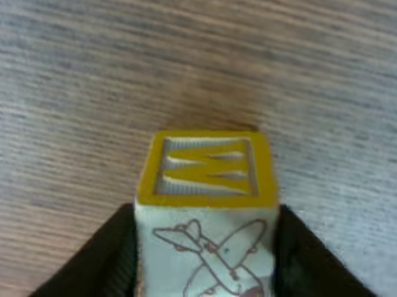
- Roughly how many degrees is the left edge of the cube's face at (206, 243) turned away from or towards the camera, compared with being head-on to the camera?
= 1° towards.
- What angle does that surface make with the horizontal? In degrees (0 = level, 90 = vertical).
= 10°.
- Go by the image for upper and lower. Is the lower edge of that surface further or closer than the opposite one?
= Further.
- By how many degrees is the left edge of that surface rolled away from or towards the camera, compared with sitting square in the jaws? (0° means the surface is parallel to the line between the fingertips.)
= 1° towards.
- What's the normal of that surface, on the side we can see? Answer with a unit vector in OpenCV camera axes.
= (0.00, 0.41, -0.91)
